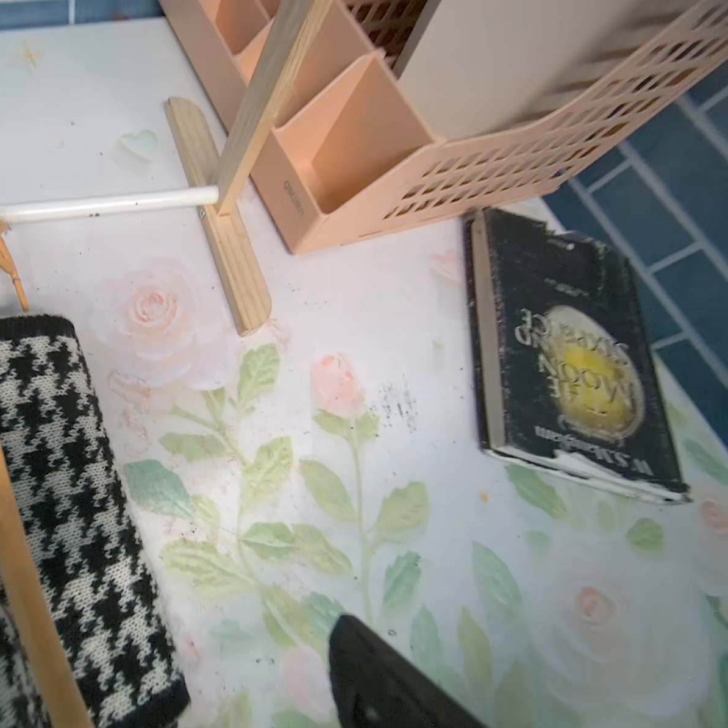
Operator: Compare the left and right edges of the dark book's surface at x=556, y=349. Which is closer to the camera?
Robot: The left edge
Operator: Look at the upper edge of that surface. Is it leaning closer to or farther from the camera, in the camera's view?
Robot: Farther from the camera
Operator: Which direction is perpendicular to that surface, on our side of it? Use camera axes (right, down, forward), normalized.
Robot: [0.60, -0.35, -0.72]
